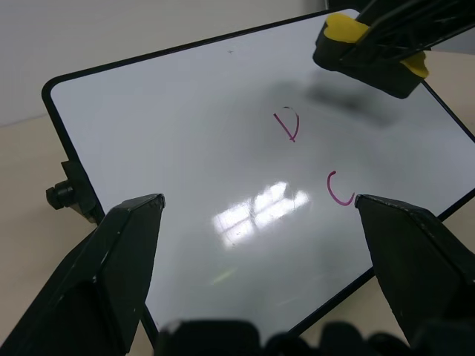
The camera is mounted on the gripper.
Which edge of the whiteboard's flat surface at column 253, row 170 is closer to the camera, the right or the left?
the left edge
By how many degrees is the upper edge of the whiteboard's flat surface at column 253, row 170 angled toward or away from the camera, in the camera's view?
away from the camera by 27°
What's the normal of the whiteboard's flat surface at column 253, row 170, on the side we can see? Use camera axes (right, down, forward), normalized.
(0.19, -0.42, -0.89)
